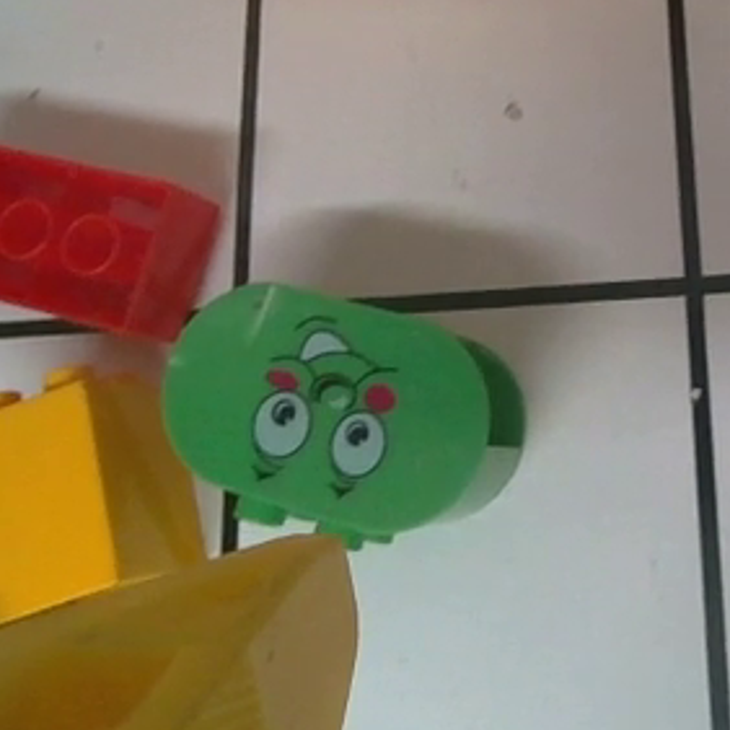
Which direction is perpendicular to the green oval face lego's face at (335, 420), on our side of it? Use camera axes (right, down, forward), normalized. x=-0.36, y=-0.08, z=-0.93
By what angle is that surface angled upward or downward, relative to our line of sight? up by 2°
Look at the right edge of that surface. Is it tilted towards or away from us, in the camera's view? towards
